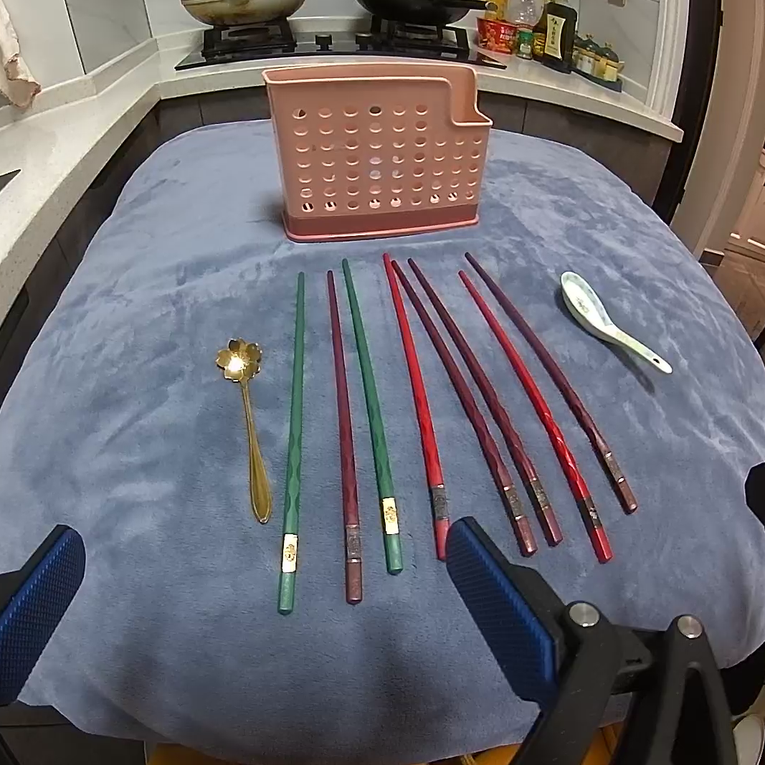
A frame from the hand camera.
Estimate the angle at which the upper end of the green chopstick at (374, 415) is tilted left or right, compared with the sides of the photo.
9 deg left
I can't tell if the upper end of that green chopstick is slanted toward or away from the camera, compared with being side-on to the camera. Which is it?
away
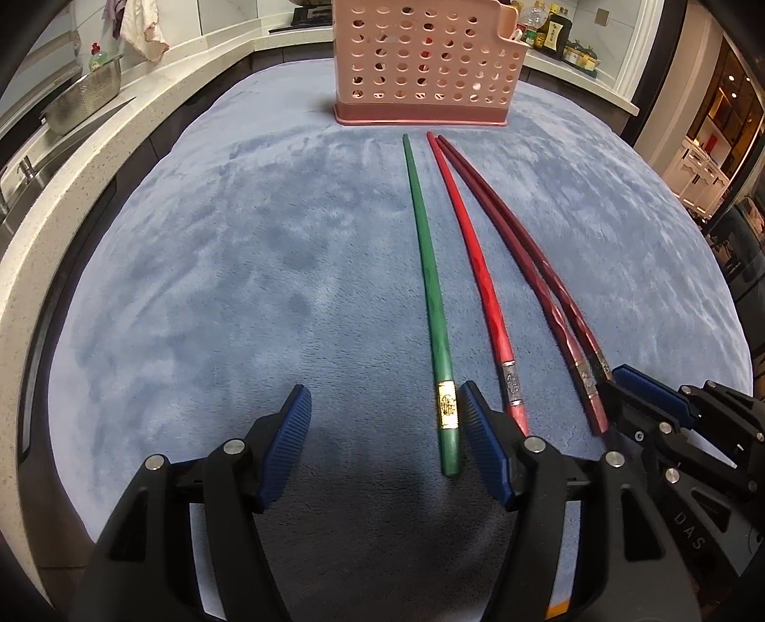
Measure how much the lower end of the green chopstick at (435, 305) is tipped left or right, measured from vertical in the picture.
8 deg right
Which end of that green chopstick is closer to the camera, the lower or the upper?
lower
